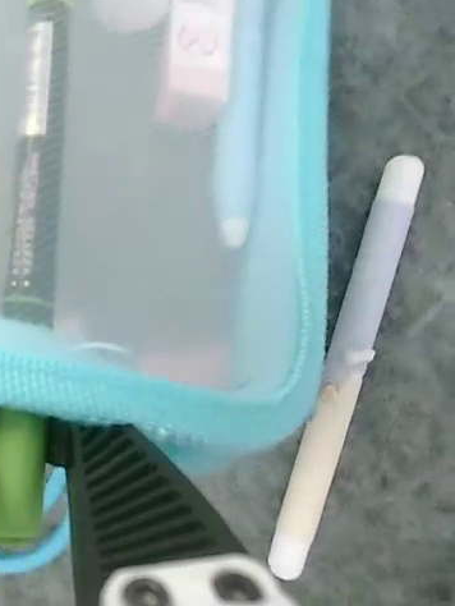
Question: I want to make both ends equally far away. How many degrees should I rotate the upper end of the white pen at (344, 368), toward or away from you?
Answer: Turn it toward me by 1 degree.

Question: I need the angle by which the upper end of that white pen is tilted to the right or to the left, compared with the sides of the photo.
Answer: To the right by 17 degrees.

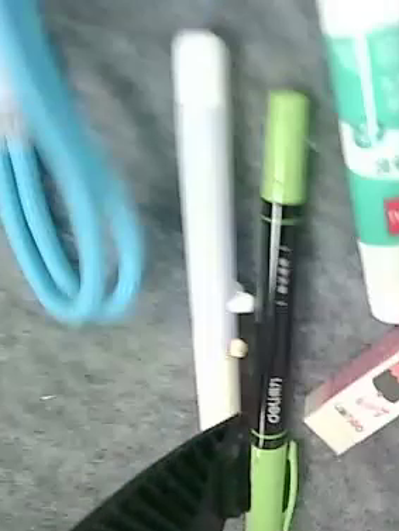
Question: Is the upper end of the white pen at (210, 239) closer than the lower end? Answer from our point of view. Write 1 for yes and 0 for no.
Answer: 1

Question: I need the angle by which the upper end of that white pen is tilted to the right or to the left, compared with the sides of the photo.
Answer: To the left by 5 degrees.

